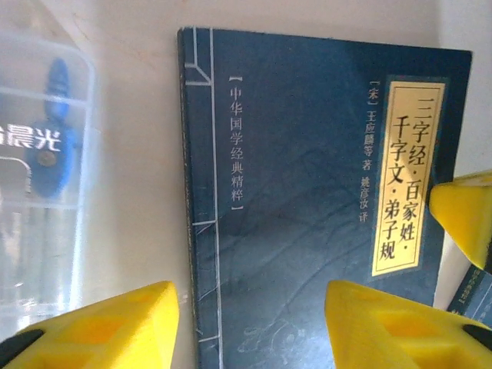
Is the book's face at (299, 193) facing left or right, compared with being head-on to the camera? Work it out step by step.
Normal (right, down, forward): x=0.33, y=0.23, z=-0.92
Result: right
